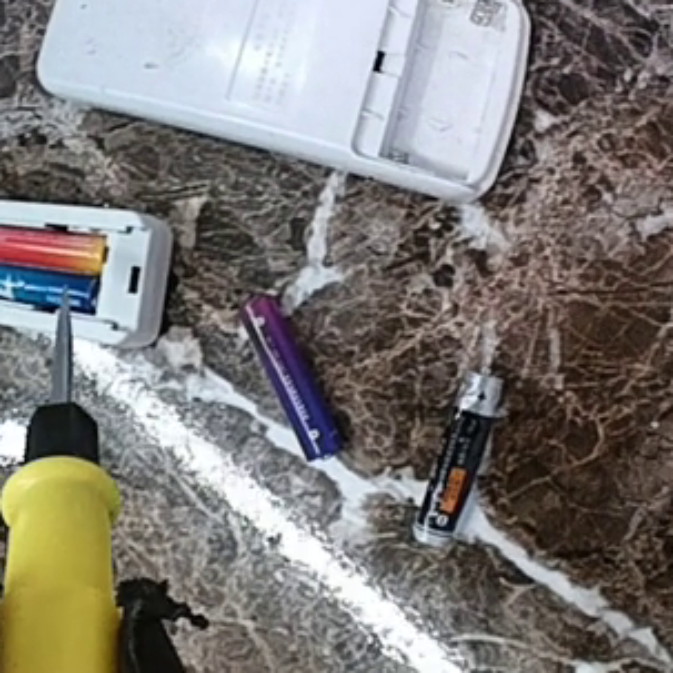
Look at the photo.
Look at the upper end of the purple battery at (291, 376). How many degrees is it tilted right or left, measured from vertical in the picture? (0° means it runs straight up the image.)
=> left by 25°
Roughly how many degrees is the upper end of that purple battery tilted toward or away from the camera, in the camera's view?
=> away from the camera by 6°
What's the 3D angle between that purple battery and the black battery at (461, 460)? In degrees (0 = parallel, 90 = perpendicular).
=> 44°
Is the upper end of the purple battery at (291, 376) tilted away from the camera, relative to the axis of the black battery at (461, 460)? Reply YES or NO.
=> YES
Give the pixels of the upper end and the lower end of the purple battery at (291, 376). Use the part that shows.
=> (252, 296) and (329, 457)
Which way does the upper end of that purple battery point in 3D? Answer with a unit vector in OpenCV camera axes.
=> (-0.45, -0.88, 0.12)
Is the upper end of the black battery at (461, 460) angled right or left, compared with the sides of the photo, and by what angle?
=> right by 19°
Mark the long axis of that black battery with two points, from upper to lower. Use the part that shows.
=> (489, 373) and (430, 546)
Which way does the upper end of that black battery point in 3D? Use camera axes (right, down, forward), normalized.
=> (0.27, -0.96, -0.05)
